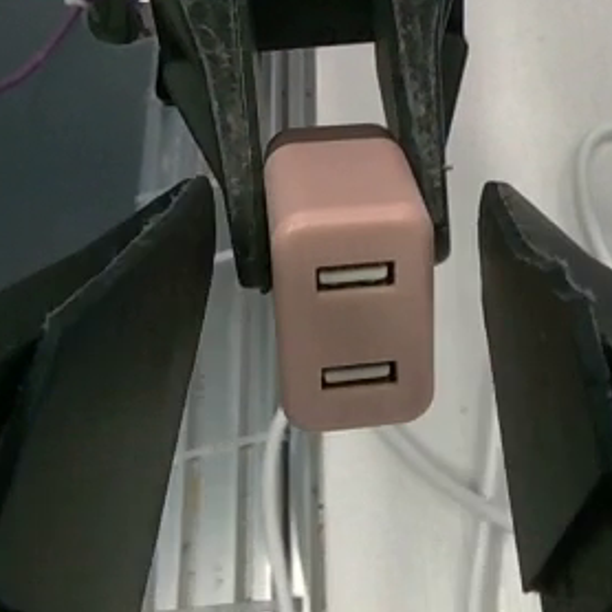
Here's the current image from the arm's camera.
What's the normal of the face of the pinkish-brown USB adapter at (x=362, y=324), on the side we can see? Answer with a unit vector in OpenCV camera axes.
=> (0.00, 0.52, -0.85)
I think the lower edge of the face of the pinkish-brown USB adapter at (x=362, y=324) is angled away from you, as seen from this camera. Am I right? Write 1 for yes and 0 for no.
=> 1
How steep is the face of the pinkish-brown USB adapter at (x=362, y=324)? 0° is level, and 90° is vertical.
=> 55 deg
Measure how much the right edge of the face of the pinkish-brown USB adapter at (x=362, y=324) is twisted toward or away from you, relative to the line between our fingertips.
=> 5 deg away from me
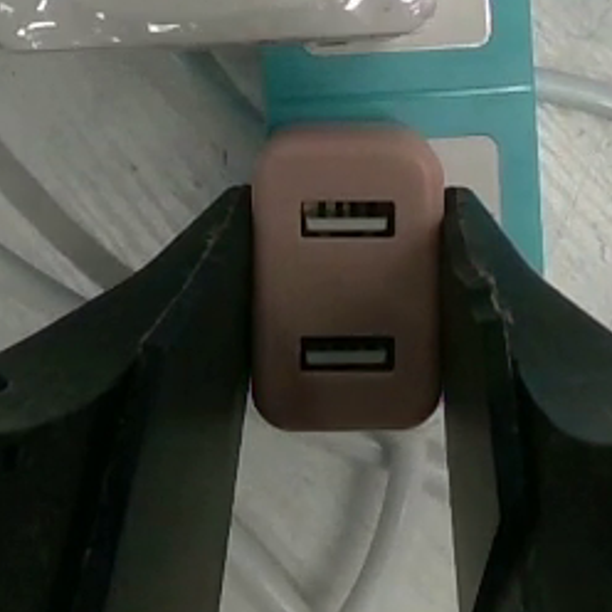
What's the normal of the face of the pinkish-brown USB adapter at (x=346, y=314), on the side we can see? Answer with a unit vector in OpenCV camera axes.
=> (-0.08, 0.29, -0.95)
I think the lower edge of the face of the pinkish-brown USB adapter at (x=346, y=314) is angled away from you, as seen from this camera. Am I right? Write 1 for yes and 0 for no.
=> 1
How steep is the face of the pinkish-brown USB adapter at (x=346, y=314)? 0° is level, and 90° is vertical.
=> 5 deg
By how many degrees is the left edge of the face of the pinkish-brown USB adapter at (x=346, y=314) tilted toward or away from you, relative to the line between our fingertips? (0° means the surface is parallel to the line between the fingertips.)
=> 0 deg
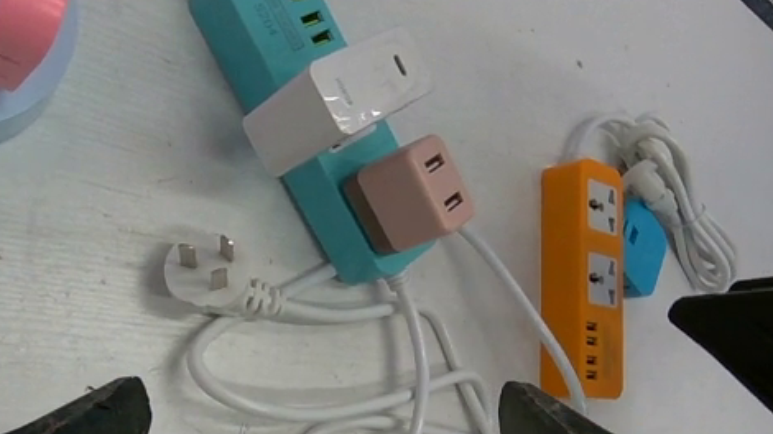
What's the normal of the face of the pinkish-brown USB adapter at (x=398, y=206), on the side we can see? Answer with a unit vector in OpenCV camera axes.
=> (-0.60, 0.37, -0.71)
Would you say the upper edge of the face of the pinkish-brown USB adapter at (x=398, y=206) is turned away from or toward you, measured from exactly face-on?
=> Toward me
